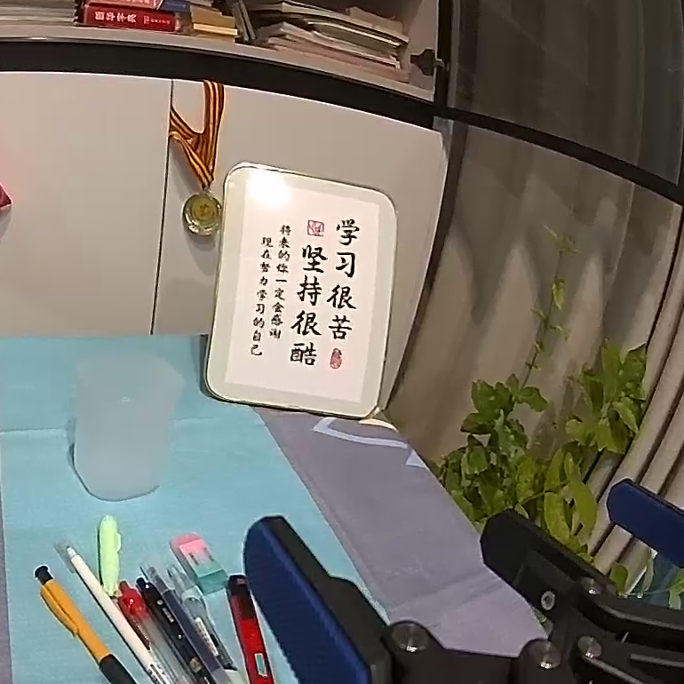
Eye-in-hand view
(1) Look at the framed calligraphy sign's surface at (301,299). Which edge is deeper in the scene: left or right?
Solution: The right edge.
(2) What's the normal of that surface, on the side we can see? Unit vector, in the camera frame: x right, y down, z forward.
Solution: x=0.32, y=0.01, z=-0.95
